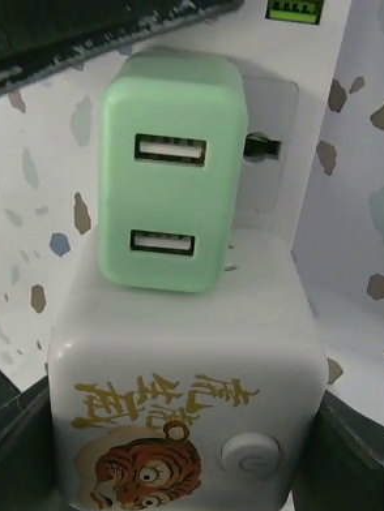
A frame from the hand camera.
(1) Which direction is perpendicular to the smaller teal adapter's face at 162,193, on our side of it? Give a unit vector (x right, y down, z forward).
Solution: x=-0.04, y=0.41, z=-0.91
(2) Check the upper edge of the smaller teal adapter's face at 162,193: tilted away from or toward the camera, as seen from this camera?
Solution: toward the camera
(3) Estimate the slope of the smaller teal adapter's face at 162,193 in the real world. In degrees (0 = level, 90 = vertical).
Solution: 34°
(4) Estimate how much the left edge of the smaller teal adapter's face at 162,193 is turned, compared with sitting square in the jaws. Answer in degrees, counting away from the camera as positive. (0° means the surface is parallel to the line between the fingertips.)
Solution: 3
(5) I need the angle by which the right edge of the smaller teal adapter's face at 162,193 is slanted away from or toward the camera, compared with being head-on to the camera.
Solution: 5° toward the camera
